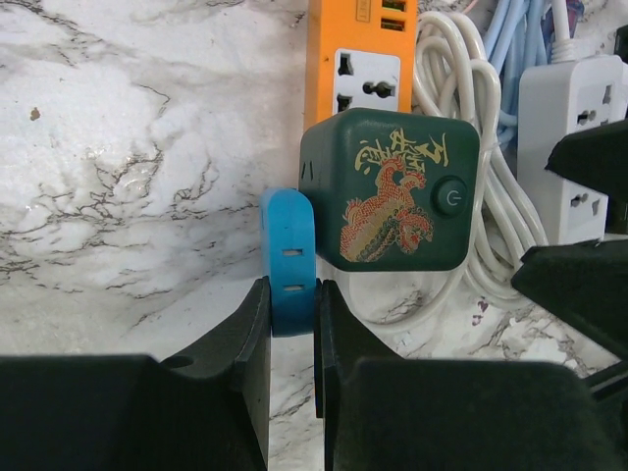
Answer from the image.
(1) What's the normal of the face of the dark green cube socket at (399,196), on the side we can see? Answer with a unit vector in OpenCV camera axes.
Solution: [0.25, 0.16, -0.96]
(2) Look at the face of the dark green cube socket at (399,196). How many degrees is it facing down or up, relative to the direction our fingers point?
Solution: 40 degrees up
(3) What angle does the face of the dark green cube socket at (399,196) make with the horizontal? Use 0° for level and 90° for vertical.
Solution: 7 degrees
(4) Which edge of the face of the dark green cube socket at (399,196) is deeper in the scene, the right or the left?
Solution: the right edge
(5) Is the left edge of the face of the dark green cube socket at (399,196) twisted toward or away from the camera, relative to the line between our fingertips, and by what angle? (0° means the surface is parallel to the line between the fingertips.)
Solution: 15 degrees toward the camera
